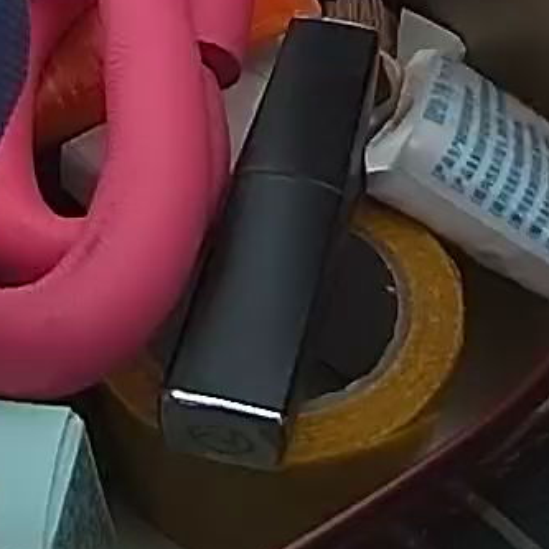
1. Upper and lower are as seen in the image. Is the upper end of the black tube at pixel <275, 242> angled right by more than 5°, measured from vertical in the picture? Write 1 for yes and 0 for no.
1
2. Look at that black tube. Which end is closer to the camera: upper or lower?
Lower
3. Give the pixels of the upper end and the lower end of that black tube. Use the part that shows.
<346, 21> and <200, 459>
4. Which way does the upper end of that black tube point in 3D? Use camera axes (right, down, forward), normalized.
(0.24, -0.78, 0.57)
